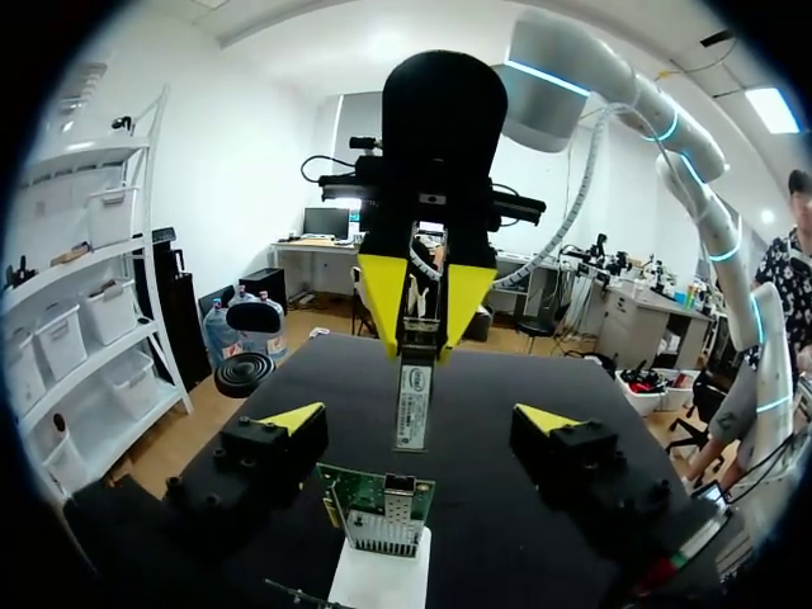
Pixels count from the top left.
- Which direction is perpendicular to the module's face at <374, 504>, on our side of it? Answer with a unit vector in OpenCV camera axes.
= (-0.13, 0.19, -0.97)
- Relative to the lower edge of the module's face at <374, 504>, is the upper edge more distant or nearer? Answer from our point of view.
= nearer
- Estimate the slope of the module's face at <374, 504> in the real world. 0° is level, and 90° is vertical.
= 82°
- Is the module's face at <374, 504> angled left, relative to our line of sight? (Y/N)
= Y
